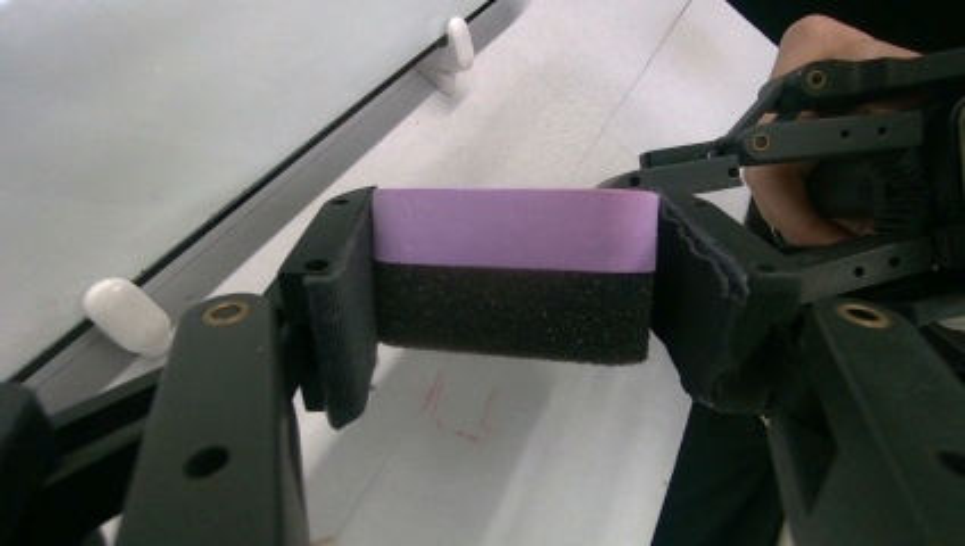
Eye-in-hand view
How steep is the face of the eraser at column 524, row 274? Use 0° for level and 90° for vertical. 51 degrees
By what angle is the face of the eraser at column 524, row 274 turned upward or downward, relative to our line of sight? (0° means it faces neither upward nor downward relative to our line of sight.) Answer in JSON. {"direction": "down", "degrees": 13}
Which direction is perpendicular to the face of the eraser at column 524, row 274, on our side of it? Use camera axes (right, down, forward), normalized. (-0.16, 0.23, -0.96)
